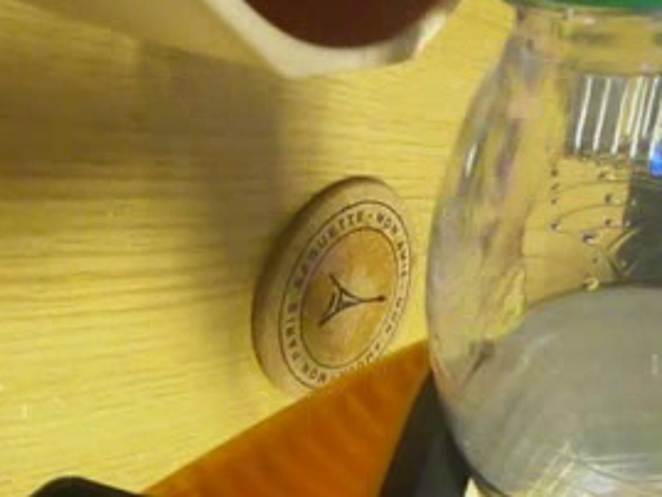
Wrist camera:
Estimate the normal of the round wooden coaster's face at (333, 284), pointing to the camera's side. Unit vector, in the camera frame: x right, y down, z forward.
x=0.76, y=0.15, z=-0.63
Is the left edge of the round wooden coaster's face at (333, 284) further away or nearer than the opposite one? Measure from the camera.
nearer
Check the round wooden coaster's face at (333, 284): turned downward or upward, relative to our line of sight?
down
